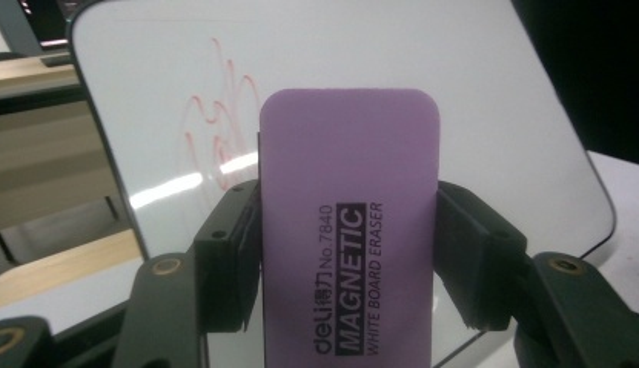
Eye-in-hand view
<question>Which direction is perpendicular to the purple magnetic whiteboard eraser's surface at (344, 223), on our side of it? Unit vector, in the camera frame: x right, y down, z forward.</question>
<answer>[-0.04, 0.00, -1.00]</answer>
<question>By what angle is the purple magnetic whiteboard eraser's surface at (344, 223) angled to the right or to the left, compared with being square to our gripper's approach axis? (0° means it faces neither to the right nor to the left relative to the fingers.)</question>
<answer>left by 3 deg</answer>
